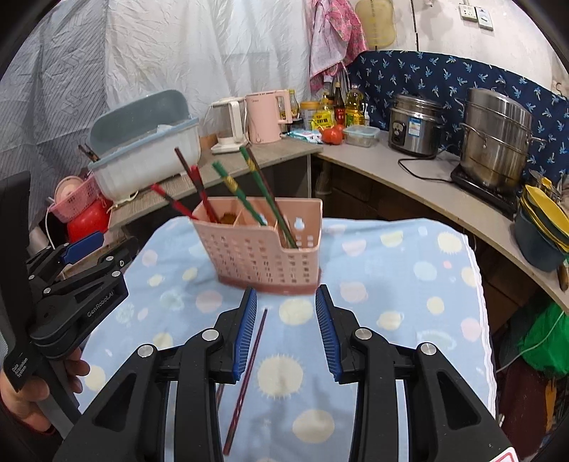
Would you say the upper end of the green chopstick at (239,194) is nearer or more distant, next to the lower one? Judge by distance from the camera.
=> nearer
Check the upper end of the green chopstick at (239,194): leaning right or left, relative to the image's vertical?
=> left
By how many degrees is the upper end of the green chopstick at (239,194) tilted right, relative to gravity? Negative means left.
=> -22
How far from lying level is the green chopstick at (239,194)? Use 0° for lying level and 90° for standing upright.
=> 67°
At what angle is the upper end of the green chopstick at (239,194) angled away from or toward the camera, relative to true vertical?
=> 6° away from the camera
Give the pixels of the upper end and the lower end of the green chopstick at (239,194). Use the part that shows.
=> (214,161) and (264,226)
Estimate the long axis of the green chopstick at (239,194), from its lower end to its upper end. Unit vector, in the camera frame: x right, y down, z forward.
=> x=-0.48, y=-0.67, z=-0.57
